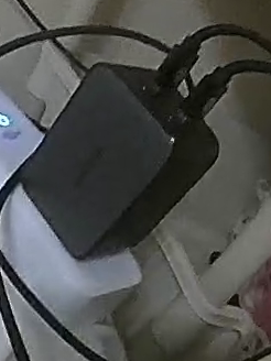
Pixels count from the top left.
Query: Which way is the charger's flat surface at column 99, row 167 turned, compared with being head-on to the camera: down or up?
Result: down
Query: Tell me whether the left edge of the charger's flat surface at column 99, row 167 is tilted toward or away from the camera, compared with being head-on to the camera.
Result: away
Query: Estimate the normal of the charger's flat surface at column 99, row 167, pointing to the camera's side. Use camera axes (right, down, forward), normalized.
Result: [-0.49, 0.14, -0.86]
